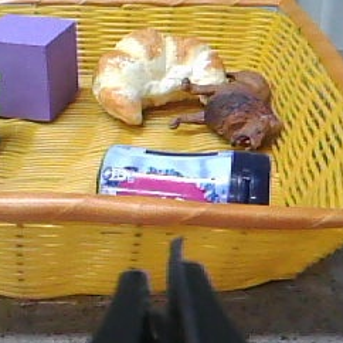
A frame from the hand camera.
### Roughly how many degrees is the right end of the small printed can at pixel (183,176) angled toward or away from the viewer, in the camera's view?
toward by 9°

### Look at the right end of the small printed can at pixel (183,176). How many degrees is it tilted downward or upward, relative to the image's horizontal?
down by 5°

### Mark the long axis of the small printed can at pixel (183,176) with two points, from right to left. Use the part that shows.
(269,183) and (98,168)

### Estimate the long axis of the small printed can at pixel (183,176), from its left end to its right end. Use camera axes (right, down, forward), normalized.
[0.98, 0.09, -0.18]

